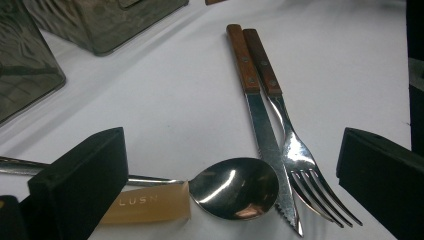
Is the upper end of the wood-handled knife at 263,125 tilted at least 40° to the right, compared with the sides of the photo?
Nope.
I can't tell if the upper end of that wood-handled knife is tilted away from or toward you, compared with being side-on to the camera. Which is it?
Away.
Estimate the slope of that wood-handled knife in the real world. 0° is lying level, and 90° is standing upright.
3°.
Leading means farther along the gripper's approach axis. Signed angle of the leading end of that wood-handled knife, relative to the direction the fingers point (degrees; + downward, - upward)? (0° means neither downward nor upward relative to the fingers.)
-38
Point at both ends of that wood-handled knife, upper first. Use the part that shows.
232,23 and 296,236
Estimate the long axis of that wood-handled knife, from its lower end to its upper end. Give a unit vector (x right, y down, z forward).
(-0.12, -0.82, 0.56)
